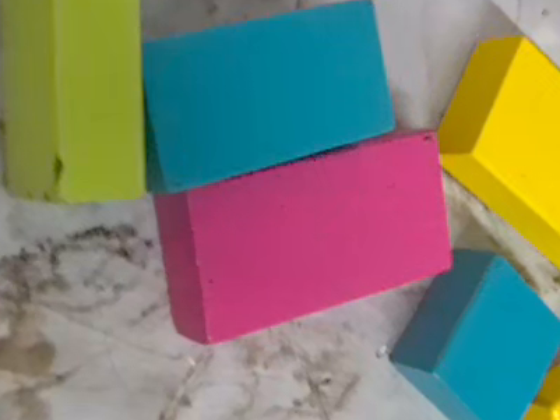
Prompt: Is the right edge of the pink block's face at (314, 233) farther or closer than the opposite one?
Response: Farther

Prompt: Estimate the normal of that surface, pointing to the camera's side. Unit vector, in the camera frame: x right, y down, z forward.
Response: x=0.53, y=0.06, z=-0.84

